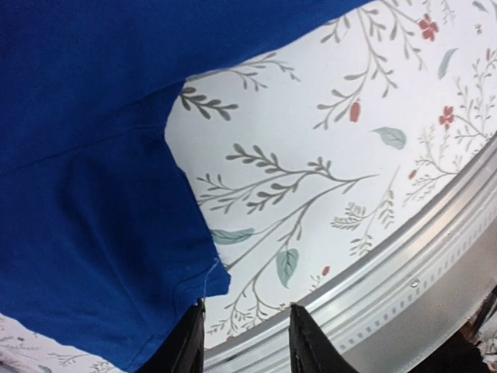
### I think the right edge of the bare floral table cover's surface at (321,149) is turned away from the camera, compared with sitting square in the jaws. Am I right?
yes

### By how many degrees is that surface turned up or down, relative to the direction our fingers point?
up by 1 deg

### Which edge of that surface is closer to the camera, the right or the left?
left

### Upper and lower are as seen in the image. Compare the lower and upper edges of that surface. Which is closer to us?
upper

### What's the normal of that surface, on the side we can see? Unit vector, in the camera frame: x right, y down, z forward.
[0.26, 0.42, -0.87]

